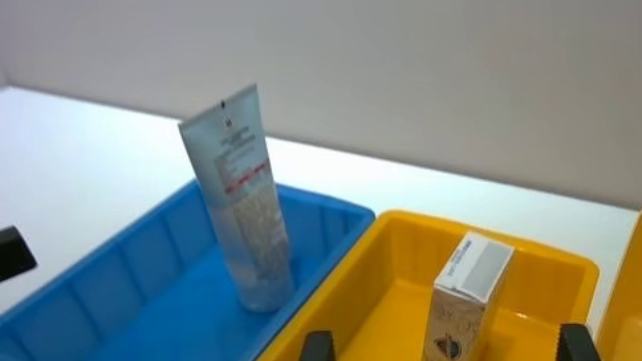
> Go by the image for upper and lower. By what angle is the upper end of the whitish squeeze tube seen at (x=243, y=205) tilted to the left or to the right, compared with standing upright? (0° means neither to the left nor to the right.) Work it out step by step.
Ends: upper (x=212, y=89); lower (x=271, y=311)
Axis, lower to upper (right, down, forward): [-0.10, -0.84, -0.53]
Up: [-0.11, -0.84, -0.52]
Result: 0°.
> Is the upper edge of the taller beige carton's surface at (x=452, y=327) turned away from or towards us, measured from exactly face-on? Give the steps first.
Normal (right, down, forward): [-0.54, 0.48, -0.69]
Result: Towards.
